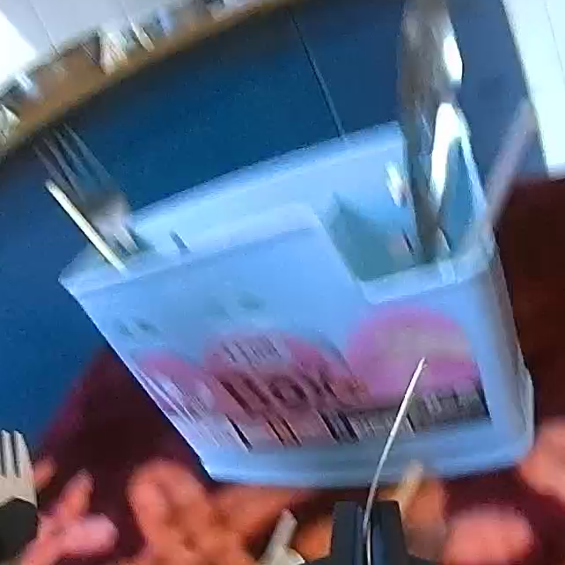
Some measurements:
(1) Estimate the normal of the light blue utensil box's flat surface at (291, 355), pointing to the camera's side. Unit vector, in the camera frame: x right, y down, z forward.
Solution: (-0.29, 0.57, -0.77)
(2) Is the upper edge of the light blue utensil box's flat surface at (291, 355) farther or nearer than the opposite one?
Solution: Nearer
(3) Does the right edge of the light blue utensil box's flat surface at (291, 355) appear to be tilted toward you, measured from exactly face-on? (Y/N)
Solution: Y
